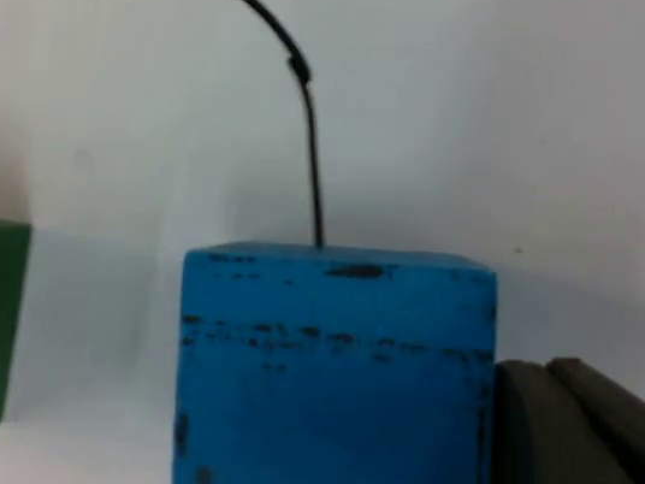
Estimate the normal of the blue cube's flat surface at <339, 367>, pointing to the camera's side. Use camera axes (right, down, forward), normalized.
(-0.09, -0.04, -1.00)
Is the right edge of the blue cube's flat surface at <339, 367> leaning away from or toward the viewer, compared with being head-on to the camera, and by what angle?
toward by 4 degrees
